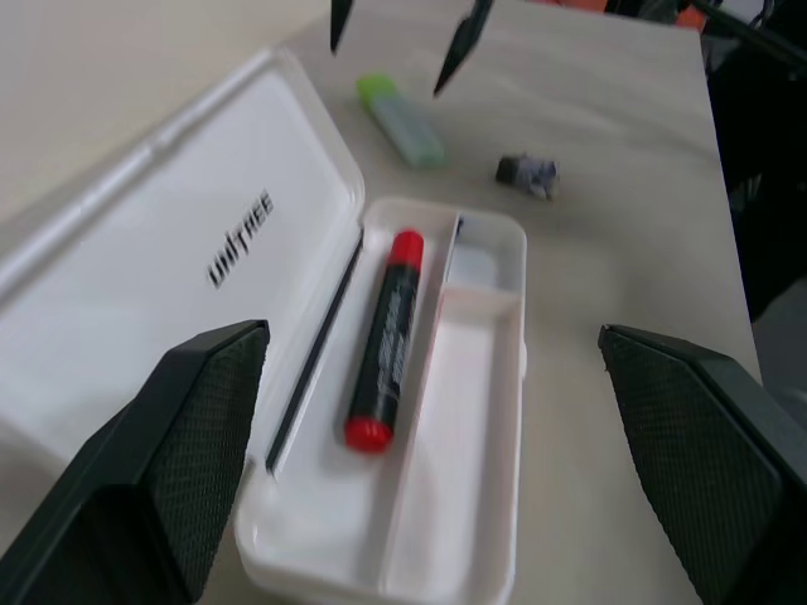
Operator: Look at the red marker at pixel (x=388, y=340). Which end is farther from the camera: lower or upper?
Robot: the upper end
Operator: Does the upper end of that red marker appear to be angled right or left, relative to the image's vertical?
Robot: right
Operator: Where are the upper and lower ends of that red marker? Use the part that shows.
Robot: (x=409, y=230) and (x=368, y=452)
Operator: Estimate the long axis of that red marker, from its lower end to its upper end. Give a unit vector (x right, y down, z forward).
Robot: (0.12, -0.71, 0.70)
